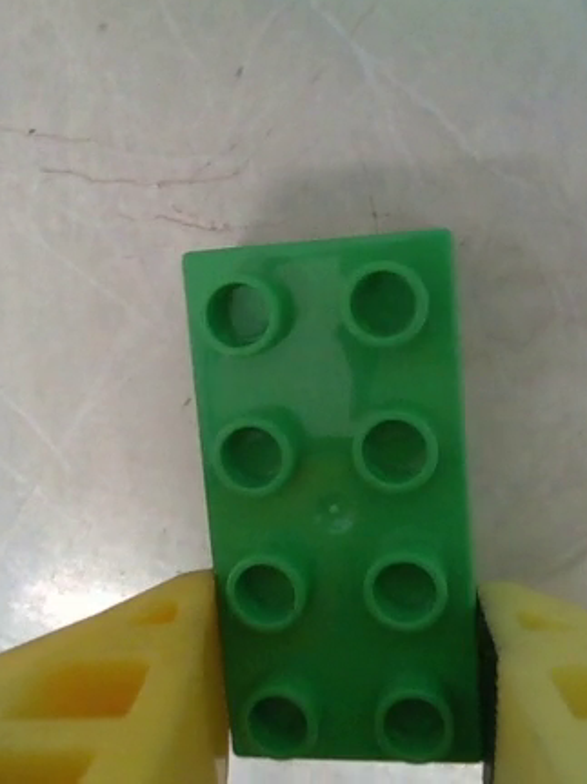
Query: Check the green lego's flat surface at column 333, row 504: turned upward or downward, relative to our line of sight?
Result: Downward
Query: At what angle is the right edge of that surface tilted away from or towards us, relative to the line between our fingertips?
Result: Towards us by 7 deg
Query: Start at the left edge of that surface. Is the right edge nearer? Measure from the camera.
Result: Yes
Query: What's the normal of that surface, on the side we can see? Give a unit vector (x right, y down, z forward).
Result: (-0.19, 0.15, -0.97)
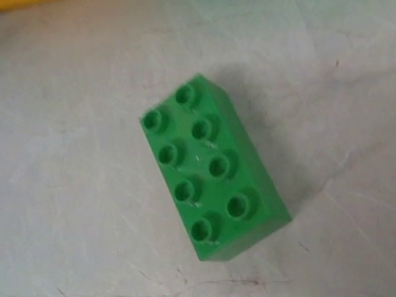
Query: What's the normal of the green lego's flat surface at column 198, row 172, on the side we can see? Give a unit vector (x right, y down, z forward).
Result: (-0.56, -0.24, -0.79)
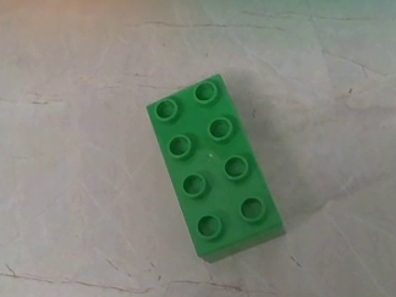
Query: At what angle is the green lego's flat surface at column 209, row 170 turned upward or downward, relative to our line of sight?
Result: Upward by 18 deg
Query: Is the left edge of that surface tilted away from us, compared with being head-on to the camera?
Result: Yes
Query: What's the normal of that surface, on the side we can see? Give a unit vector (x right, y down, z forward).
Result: (-0.24, -0.35, -0.91)
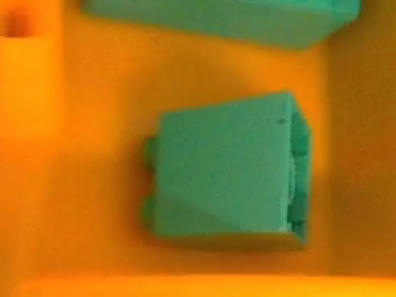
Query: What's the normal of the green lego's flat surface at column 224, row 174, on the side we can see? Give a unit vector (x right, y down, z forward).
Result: (-0.11, -0.25, -0.96)
